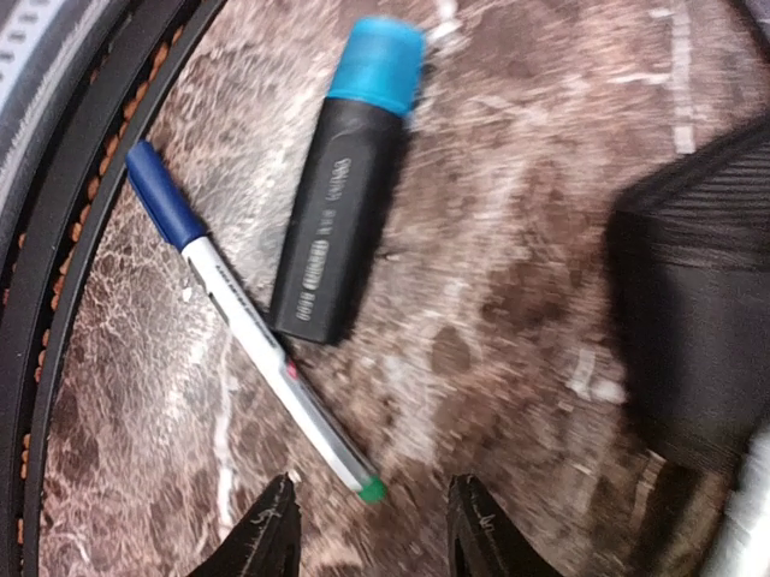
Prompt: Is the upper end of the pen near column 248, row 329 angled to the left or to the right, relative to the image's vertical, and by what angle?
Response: 34° left

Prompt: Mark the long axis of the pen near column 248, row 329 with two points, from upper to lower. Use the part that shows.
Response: column 136, row 144 and column 379, row 500

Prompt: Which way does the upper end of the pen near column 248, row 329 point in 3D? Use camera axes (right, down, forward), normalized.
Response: x=-0.57, y=-0.82, z=-0.04

